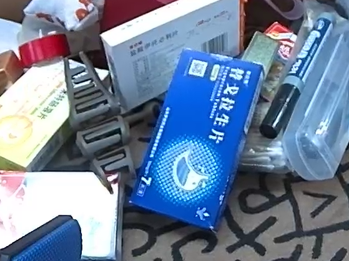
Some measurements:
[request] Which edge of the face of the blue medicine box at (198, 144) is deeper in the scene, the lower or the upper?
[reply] upper
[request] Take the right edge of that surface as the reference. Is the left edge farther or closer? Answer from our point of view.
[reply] farther
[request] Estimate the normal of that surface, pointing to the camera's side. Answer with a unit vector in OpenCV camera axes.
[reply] [-0.26, -0.28, -0.93]
